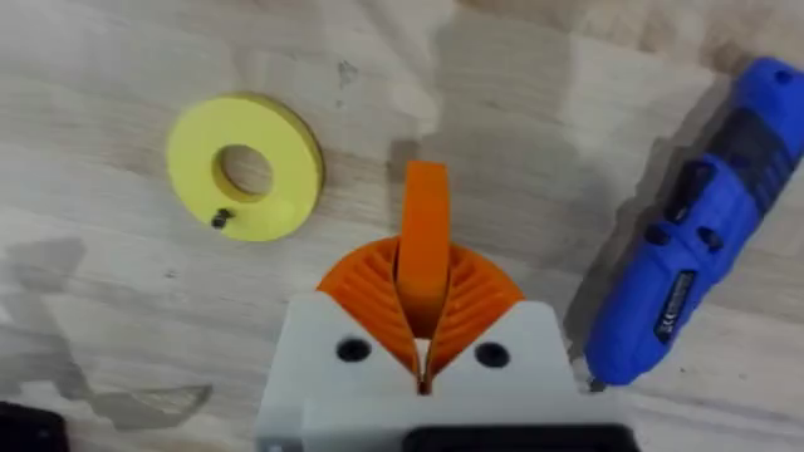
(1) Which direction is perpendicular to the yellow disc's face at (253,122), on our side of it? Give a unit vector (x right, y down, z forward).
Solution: (-0.05, 0.49, -0.87)
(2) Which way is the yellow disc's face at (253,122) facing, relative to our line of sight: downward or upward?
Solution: Down
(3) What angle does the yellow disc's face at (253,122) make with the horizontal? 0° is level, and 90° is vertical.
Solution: 1 degree
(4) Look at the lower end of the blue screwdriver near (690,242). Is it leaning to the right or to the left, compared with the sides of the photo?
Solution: Left
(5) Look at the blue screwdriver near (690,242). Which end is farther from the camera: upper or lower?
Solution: Lower
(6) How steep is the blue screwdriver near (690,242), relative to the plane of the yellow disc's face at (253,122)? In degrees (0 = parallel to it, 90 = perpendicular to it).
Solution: 4 degrees
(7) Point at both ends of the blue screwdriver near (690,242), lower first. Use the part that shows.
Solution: (596,392) and (802,65)
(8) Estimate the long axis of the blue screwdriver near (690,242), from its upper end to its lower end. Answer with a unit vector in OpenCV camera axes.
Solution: (-0.29, 0.87, 0.41)
